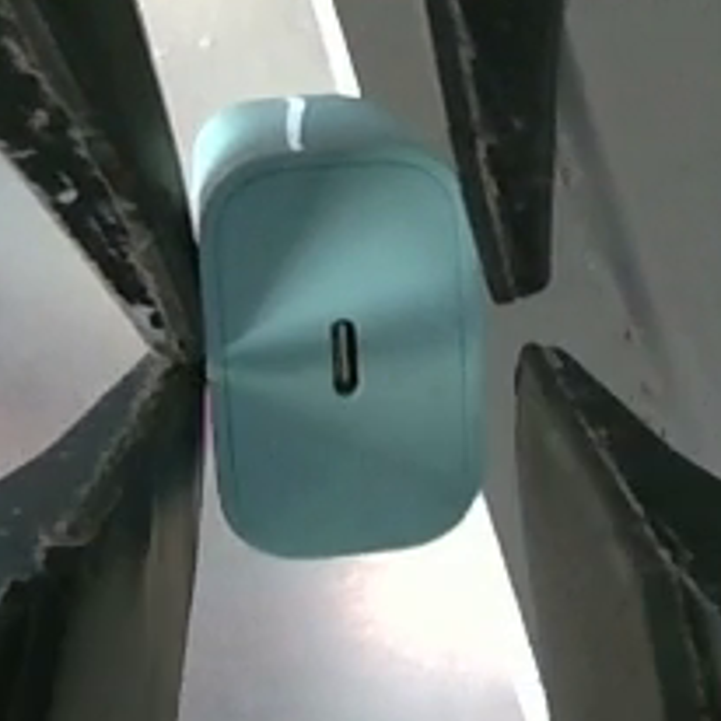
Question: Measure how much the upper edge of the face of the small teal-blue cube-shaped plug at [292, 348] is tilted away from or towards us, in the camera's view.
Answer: Towards by 17 degrees

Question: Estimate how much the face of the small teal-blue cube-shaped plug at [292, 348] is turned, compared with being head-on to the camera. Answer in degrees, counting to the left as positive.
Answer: 0

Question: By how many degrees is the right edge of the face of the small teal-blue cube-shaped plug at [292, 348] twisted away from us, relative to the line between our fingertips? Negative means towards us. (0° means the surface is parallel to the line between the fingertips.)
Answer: 4

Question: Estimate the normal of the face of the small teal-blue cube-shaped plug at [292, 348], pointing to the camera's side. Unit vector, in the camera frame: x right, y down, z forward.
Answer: (0.06, 0.29, -0.95)

